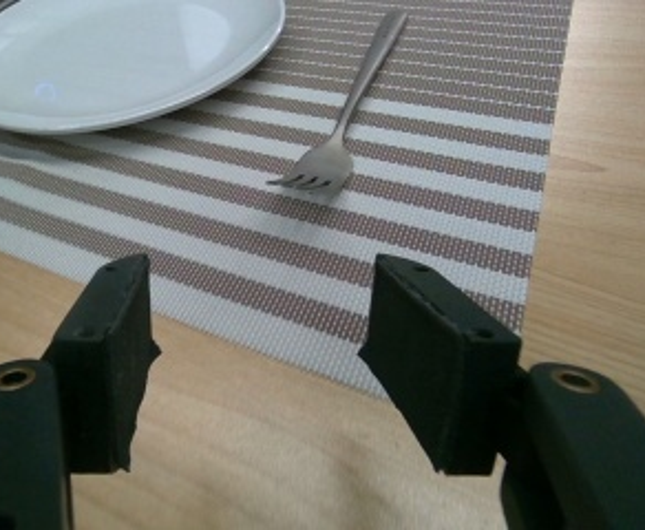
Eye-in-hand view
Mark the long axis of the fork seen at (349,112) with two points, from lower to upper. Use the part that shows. (309,202) and (396,8)
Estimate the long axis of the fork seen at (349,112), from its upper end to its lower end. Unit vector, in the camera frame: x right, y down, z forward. (-0.28, 0.75, -0.60)
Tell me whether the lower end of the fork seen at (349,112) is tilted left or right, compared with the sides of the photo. left
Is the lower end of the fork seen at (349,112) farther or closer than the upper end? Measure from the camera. closer
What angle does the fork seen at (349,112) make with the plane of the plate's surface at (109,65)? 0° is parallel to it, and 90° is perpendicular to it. 0°
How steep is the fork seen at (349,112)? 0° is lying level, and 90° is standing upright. 0°
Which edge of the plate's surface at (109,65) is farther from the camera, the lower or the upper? upper
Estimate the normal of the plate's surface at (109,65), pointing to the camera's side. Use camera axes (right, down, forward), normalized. (0.03, -0.62, -0.78)
